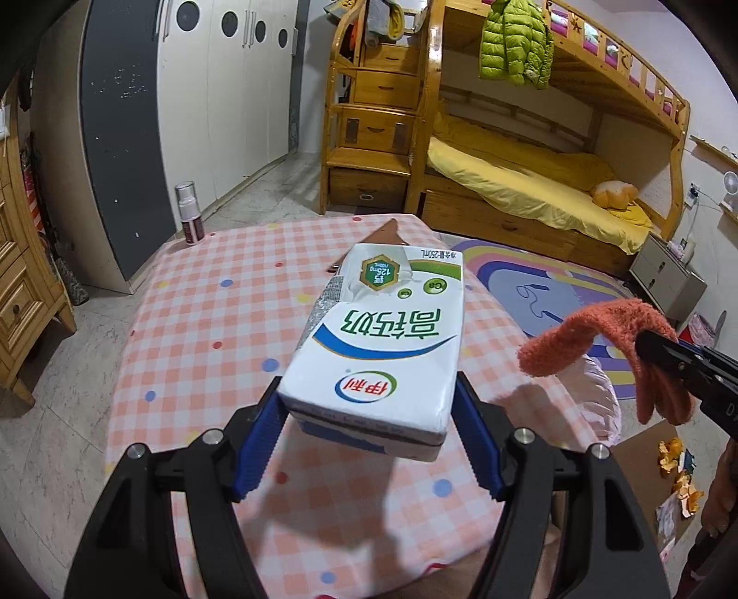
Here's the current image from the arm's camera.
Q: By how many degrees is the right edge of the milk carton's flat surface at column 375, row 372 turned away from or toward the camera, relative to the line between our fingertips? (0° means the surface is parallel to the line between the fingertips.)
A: 3° toward the camera
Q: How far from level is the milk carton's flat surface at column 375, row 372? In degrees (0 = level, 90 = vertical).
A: 8°
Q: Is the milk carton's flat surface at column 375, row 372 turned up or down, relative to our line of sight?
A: up
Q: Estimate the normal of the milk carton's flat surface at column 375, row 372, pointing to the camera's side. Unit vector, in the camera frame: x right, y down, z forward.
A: x=-0.04, y=-0.79, z=-0.61
